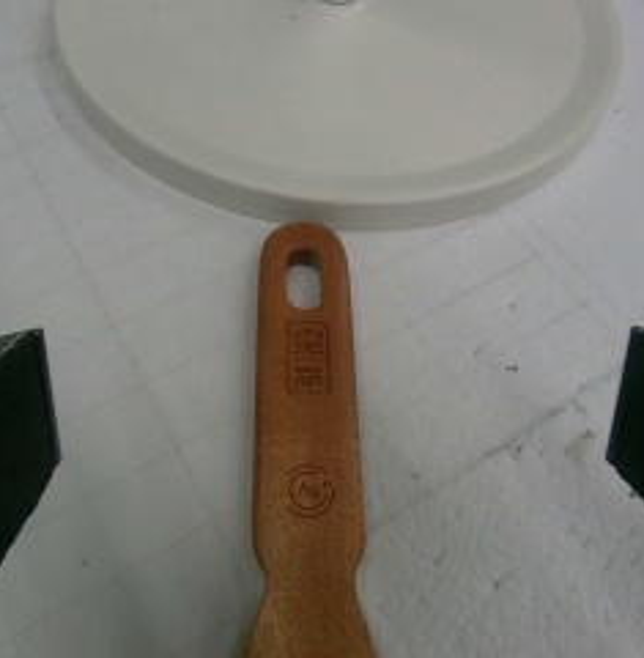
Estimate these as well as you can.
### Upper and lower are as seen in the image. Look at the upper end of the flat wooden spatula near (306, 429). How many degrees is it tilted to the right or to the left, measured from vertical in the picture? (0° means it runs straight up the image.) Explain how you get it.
Ends: upper (299, 225); lower (314, 657)
Result: 2 deg to the left

